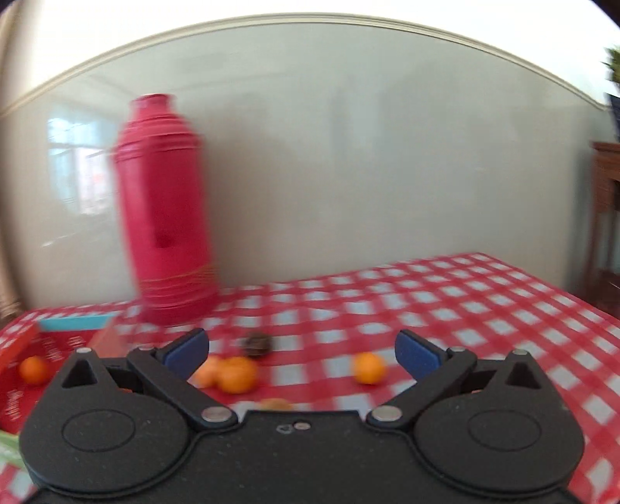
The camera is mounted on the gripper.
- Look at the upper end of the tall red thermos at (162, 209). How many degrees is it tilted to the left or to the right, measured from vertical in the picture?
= 9° to the left.
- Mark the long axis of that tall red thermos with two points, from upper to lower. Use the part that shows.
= (150, 94) and (188, 323)
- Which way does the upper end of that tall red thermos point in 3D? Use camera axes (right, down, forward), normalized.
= [-0.09, -0.96, -0.28]
